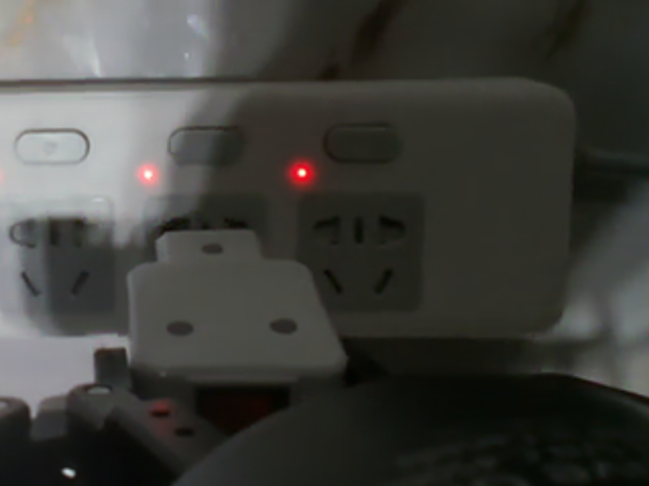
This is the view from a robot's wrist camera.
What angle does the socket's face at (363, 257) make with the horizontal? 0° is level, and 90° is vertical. 1°
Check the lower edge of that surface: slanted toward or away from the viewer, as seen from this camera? away
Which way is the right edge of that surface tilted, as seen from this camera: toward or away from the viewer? away
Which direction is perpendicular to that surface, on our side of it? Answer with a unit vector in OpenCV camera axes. [0.26, 0.23, -0.94]
